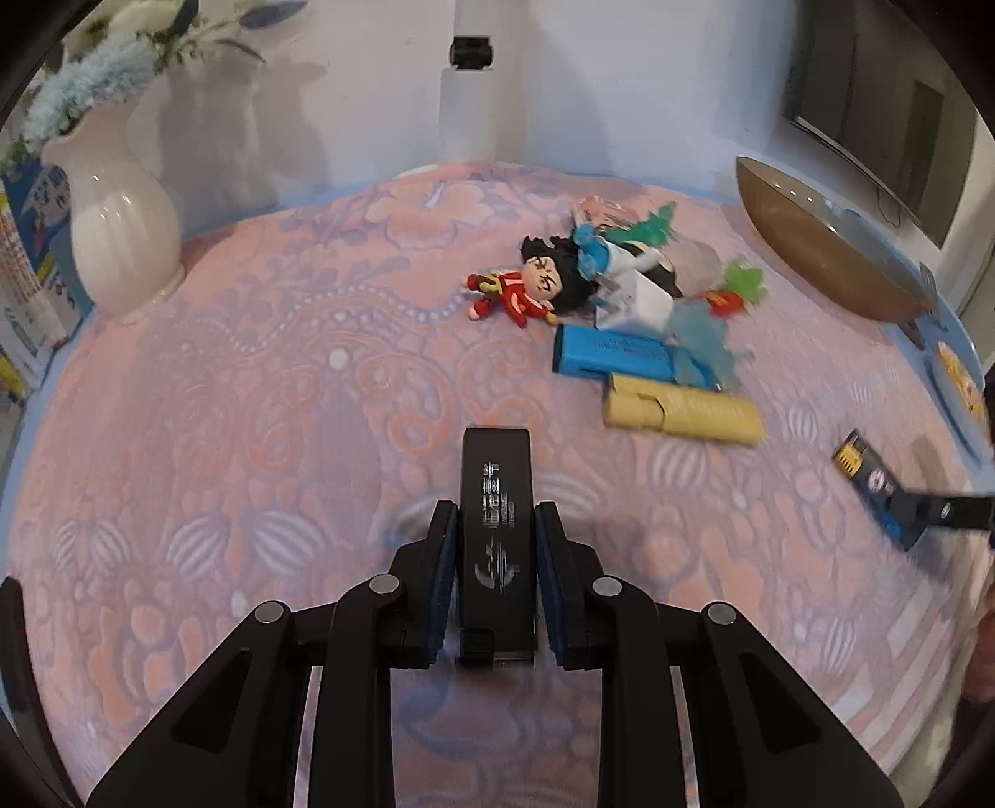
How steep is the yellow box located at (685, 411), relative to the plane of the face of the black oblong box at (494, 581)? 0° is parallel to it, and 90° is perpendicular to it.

2°.

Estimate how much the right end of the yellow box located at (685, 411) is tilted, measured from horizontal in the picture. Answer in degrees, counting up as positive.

-10

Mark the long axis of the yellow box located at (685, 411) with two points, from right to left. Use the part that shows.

(766, 426) and (603, 398)

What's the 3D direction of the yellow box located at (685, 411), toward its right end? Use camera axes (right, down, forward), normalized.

[0.99, 0.14, -0.03]

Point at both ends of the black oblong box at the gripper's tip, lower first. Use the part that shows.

(497, 667) and (493, 426)

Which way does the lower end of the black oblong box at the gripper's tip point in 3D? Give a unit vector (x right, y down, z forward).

[0.02, 0.82, -0.57]

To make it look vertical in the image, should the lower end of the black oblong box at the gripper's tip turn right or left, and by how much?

Turn it left by 1°.

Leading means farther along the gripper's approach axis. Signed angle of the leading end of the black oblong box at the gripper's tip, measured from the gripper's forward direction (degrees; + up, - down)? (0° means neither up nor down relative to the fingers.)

42

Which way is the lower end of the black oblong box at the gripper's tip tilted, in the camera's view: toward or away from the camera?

Toward.

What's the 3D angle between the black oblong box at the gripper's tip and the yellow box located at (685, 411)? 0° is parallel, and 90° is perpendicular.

81°.

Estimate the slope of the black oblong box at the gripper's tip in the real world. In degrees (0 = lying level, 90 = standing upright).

2°.

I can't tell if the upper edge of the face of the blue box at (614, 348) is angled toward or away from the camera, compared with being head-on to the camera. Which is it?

Away.

